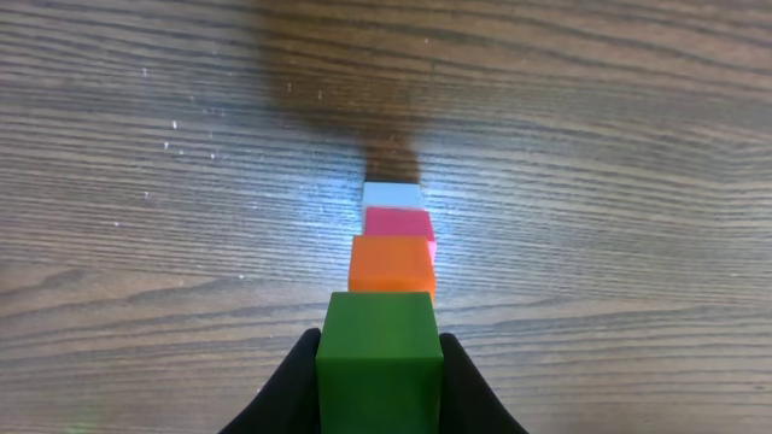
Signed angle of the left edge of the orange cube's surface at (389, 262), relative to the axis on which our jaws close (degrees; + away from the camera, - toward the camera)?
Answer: 2
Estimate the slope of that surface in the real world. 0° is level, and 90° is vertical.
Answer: 83 degrees
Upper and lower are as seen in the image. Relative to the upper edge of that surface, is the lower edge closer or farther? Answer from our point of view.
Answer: closer
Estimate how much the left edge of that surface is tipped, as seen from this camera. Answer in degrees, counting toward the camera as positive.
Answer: -1
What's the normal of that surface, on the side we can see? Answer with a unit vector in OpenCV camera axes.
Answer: (-0.02, -0.86, -0.52)
